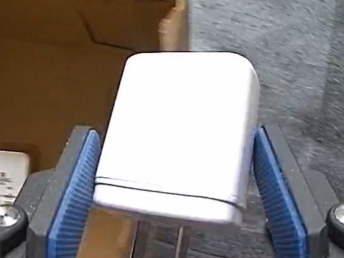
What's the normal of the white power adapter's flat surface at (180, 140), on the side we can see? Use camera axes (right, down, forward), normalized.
(-0.21, -0.31, -0.93)
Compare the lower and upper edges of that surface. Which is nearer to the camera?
the lower edge
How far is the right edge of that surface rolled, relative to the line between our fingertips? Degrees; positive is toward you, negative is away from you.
12
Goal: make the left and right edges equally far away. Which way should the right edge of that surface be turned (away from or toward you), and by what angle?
turn it away from me by 12 degrees
